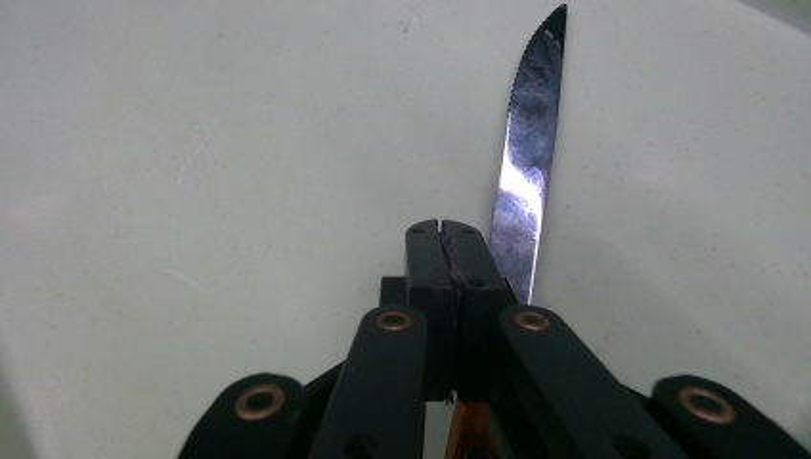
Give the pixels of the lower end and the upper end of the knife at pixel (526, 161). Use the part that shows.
(505, 299) and (549, 6)

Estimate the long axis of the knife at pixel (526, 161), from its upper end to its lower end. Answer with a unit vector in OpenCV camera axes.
(-0.23, 0.92, -0.33)

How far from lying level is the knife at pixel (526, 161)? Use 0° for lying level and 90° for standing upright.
0 degrees.

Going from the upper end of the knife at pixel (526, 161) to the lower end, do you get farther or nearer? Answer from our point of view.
Nearer.

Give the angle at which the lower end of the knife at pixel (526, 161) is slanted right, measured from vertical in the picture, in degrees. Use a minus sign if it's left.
-8

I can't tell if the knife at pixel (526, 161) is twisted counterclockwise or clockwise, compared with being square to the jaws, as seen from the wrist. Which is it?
Clockwise.

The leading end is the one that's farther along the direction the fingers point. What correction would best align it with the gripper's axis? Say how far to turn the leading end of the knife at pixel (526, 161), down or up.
Turn it down by 52 degrees.

